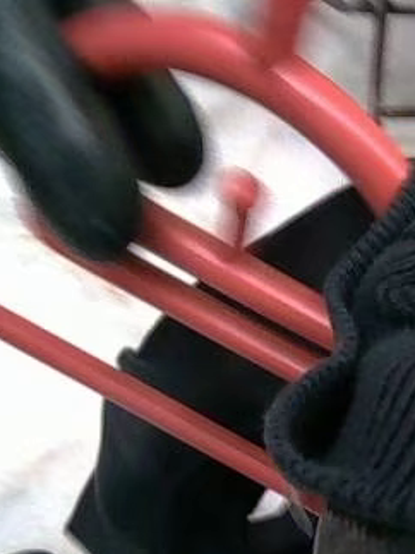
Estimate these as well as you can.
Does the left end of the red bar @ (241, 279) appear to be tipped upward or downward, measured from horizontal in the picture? Up
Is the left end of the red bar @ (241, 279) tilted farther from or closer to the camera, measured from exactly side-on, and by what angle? 36° farther
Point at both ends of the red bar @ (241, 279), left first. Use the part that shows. (138, 214) and (336, 339)
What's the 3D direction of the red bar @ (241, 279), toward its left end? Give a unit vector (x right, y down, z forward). [-0.67, -0.43, 0.61]
